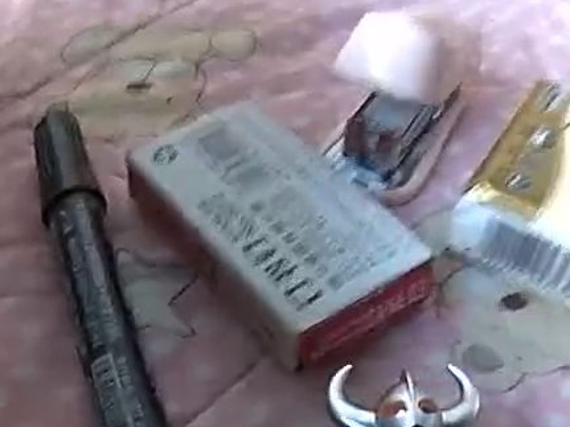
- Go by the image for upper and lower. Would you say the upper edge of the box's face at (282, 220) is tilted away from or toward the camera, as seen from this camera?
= Away.
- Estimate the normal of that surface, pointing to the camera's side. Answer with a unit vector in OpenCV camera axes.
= [-0.06, -0.67, -0.74]
